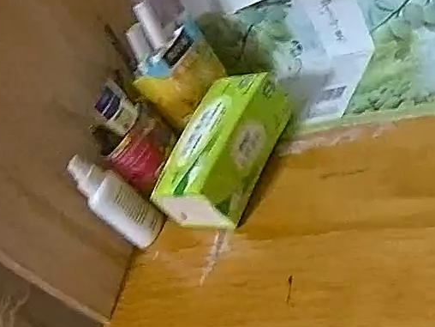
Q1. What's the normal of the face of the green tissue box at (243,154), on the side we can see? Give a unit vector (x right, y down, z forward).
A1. (0.61, -0.01, -0.79)

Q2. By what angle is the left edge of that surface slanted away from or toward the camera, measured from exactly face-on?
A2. Toward by 41°

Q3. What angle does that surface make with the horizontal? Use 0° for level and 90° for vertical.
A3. 89°

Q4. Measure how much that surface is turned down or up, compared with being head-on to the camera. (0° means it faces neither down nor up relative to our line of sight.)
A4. Up by 1°

